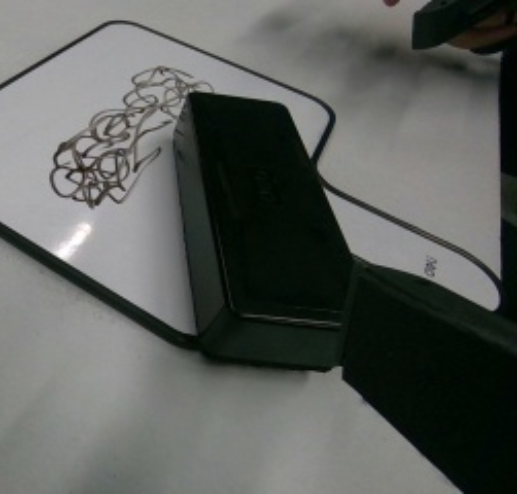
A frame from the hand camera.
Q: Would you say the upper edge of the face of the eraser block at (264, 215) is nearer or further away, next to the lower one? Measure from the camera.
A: Further away
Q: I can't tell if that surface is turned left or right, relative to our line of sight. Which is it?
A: Right
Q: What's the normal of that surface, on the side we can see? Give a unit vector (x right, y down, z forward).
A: [0.38, -0.64, -0.66]
